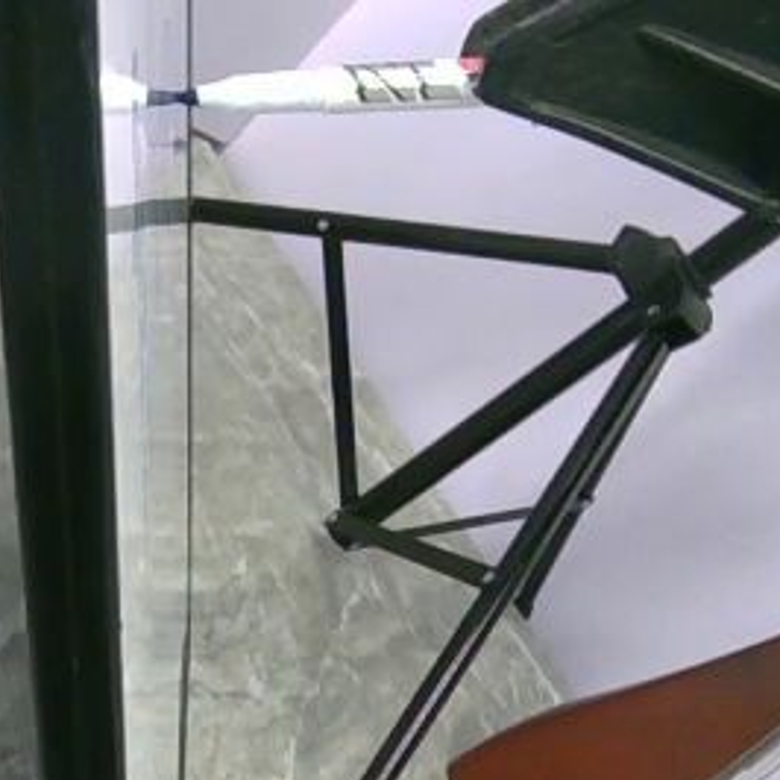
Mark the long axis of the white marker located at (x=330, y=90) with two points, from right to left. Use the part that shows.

(x=481, y=84) and (x=183, y=97)

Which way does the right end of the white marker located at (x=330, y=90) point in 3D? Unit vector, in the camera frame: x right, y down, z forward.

[0.98, -0.03, 0.21]

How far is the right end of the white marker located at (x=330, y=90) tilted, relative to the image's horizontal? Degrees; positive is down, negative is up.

-2

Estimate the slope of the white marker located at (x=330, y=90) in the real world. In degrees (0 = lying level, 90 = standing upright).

41°.

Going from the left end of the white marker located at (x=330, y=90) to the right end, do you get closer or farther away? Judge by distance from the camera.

Farther away.

